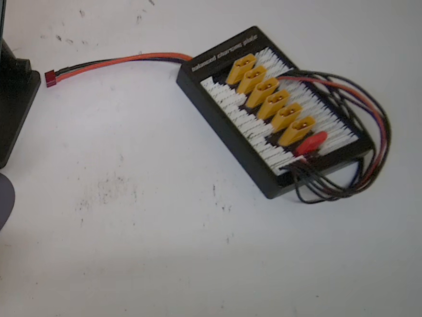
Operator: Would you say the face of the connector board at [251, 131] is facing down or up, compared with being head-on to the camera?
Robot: Up.
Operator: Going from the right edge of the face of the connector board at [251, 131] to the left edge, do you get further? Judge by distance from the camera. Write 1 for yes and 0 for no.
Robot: 0
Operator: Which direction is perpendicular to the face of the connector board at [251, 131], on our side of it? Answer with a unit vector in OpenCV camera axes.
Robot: x=0.22, y=-0.55, z=-0.80
